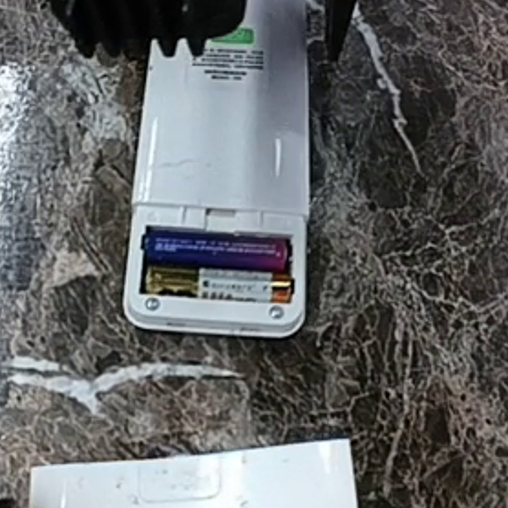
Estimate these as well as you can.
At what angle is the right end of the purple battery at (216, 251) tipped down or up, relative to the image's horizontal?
Down by 5°
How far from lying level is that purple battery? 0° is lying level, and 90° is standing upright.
3°
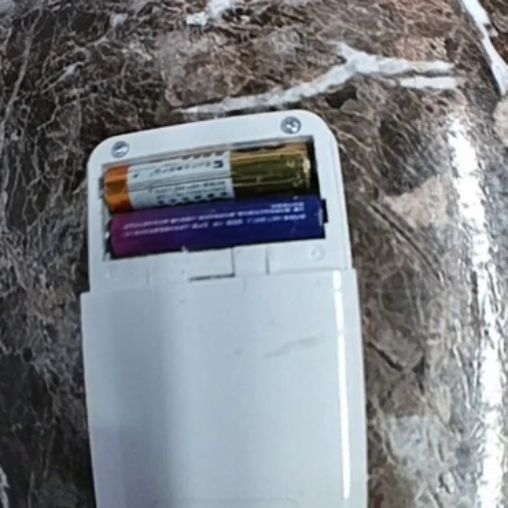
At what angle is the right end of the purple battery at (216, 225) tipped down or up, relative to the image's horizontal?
Up by 6°
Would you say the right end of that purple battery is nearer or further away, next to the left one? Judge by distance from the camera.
Nearer
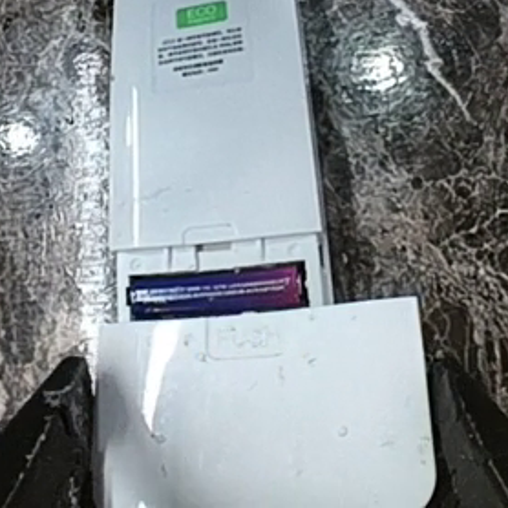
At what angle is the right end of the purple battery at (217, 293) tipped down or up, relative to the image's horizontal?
Up by 6°
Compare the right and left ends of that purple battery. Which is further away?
The left end
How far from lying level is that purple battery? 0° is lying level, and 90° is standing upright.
1°
